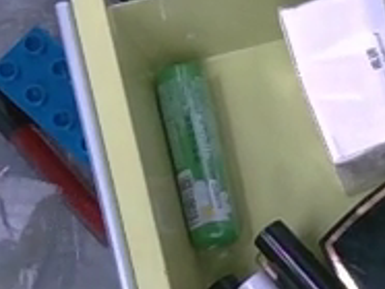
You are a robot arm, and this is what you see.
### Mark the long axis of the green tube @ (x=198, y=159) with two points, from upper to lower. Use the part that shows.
(x=179, y=64) and (x=217, y=249)

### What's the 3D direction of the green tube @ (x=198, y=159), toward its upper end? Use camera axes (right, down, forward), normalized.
x=-0.17, y=-0.93, z=0.34

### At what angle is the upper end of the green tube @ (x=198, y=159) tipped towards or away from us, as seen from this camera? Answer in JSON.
{"direction": "away", "degrees": 19}

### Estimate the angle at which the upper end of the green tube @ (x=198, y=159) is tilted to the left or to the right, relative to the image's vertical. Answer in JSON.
{"direction": "left", "degrees": 12}

